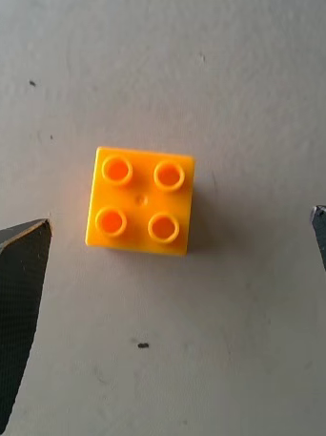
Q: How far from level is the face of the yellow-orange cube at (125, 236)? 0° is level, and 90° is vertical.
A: 3°
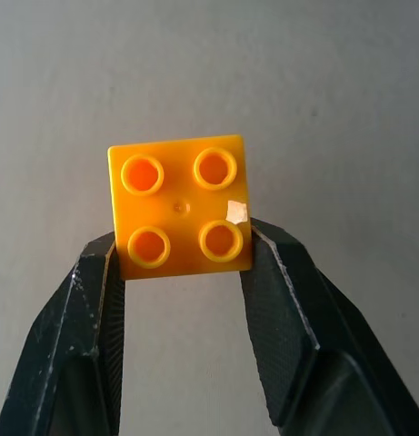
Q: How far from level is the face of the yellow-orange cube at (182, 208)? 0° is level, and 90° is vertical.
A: 7°
